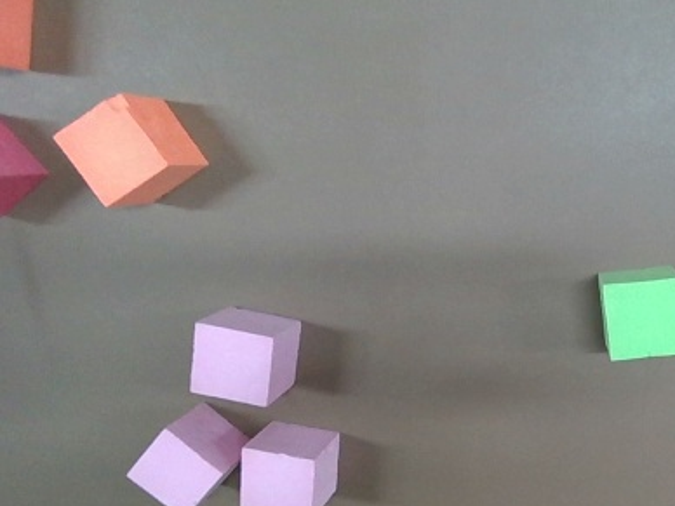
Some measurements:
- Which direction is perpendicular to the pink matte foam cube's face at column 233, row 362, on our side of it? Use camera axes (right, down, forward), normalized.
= (-0.33, 0.12, -0.94)
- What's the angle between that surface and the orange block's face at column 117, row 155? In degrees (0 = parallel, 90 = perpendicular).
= 1°.
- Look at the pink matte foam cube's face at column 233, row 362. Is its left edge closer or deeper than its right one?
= Deeper.
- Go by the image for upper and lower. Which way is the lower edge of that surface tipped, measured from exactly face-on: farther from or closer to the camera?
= Farther.
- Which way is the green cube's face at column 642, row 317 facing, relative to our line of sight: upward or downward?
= Down.
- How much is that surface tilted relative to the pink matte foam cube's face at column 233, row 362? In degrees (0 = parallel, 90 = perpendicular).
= 2°.
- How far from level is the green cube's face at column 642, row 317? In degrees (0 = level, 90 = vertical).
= 2°.
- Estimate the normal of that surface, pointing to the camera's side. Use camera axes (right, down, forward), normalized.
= (-0.36, 0.12, -0.92)
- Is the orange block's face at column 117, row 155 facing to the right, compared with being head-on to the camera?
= No.
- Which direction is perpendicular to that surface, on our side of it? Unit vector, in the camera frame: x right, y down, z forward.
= (-0.34, 0.14, -0.93)
